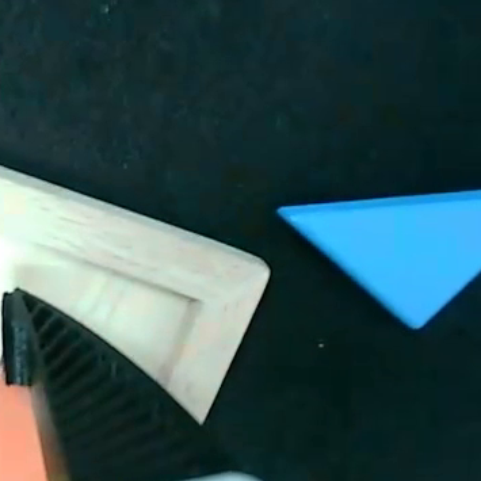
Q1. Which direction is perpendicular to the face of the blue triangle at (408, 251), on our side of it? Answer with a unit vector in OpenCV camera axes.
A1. [0.20, 0.25, -0.95]

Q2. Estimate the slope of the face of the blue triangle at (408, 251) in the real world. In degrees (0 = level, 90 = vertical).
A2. 2°.

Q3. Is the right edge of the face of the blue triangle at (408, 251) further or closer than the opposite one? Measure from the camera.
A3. Further.

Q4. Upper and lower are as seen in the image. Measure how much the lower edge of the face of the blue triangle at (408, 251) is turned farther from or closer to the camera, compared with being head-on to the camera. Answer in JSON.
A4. {"direction": "farther", "degrees": 17}

